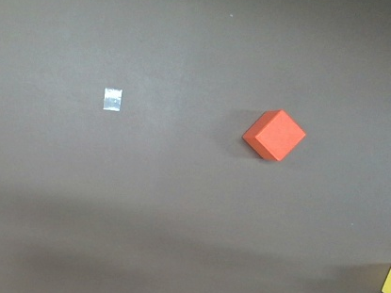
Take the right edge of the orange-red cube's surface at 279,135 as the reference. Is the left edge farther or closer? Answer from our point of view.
closer
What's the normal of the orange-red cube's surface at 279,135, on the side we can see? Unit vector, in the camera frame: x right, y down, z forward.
(0.20, 0.03, -0.98)
